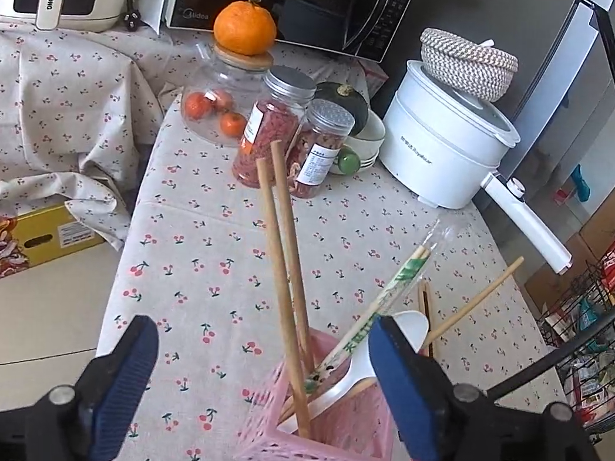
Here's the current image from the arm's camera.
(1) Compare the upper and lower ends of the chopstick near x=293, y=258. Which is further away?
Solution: lower
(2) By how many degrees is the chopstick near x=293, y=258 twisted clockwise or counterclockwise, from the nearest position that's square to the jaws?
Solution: 10° counterclockwise
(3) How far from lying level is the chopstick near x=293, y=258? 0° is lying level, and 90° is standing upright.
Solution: 53°
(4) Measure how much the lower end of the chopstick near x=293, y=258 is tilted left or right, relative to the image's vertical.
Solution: 8° right
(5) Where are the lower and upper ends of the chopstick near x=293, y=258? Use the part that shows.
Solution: x=309, y=376 and x=274, y=140
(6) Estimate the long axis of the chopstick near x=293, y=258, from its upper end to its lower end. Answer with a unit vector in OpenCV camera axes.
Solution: (0.12, 0.93, 0.35)
